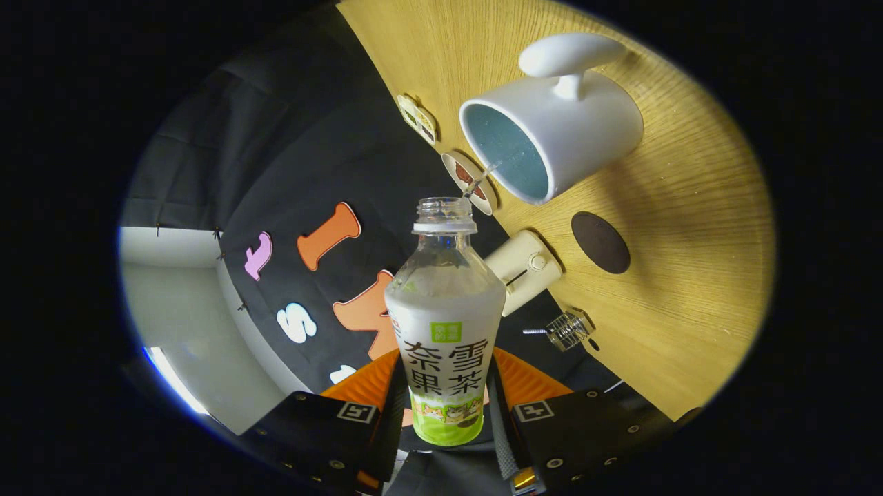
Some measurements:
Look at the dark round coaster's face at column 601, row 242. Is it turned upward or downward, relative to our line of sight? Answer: downward
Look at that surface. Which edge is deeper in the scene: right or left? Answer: the left edge
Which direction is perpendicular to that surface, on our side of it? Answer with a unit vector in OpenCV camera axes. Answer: x=-0.81, y=0.58, z=0.00
